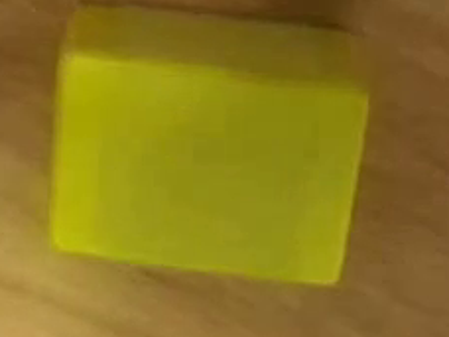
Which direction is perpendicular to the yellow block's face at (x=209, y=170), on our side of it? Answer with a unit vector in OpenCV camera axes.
(0.03, 0.42, -0.91)
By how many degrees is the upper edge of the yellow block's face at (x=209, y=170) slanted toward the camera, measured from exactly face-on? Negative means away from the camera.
25
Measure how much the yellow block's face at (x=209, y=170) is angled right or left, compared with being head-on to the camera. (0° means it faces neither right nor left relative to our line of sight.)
Right by 1°.
